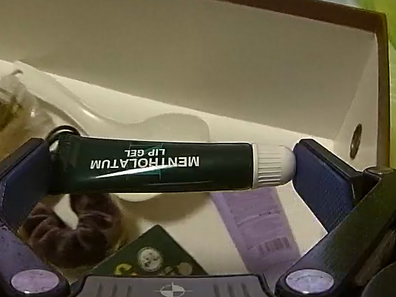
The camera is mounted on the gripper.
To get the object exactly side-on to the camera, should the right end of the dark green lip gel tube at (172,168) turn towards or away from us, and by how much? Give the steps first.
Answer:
Ends: right (294,165); left (50,164)
Axis, left to right (right, down, forward): [1.00, -0.01, -0.03]
Result: turn it away from us by 5°
